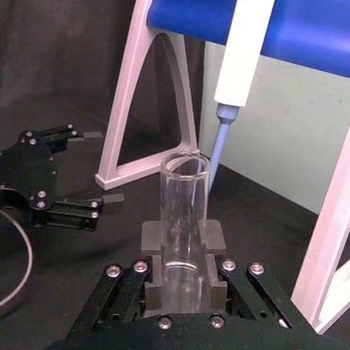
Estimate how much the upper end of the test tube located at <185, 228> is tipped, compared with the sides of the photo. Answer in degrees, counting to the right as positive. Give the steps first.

Ends: upper <185, 152>; lower <184, 313>
Result: 1

